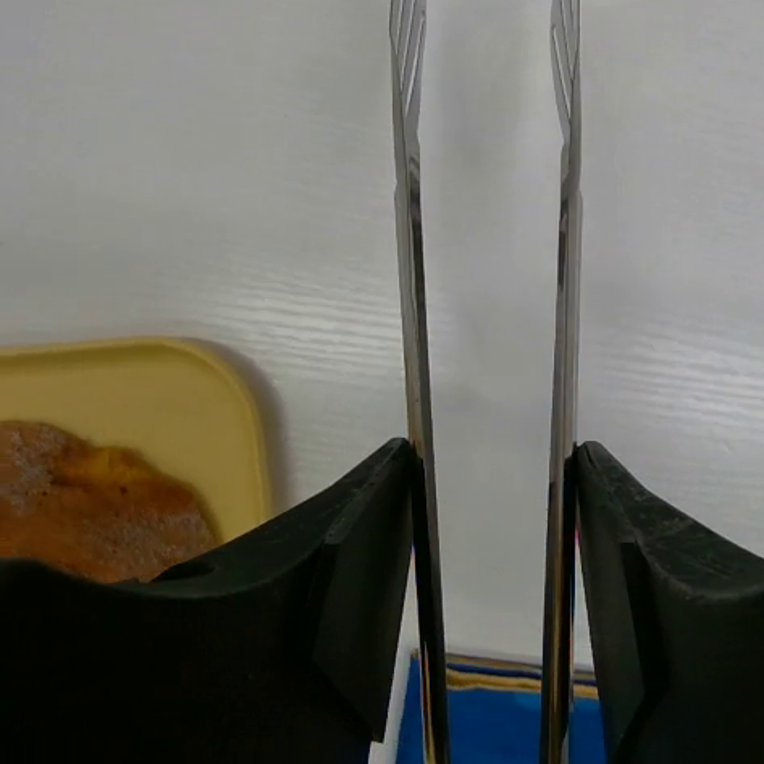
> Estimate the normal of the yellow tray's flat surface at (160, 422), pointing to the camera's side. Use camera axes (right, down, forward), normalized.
(-0.17, 0.06, -0.98)
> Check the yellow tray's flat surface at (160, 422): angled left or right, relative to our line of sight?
left
